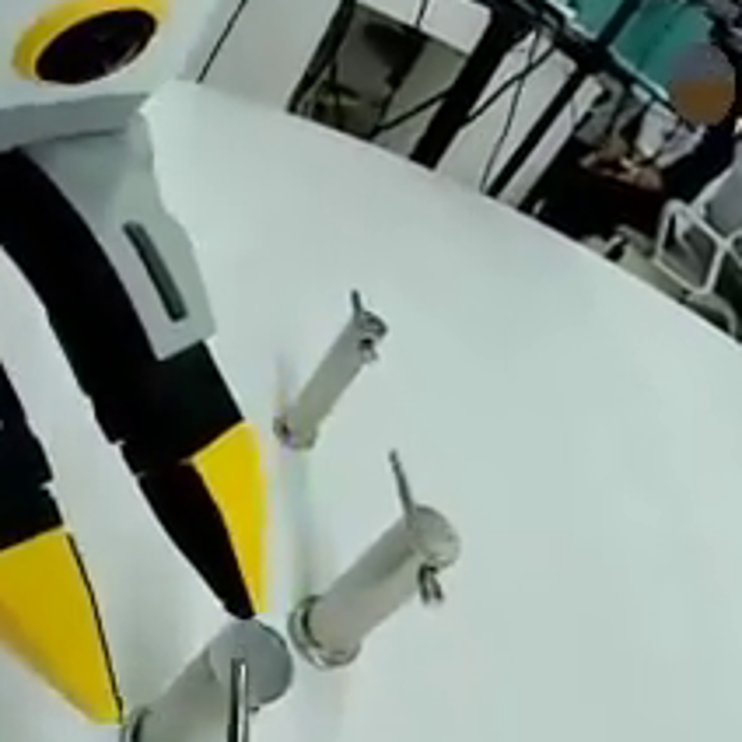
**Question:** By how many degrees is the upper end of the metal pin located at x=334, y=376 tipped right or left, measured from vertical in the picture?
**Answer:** right by 35 degrees

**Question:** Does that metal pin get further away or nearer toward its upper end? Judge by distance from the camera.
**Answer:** nearer

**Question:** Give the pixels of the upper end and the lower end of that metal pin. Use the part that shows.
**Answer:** x=381, y=310 and x=286, y=443

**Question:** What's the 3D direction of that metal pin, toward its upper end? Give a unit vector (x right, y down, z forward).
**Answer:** x=0.50, y=-0.67, z=-0.54

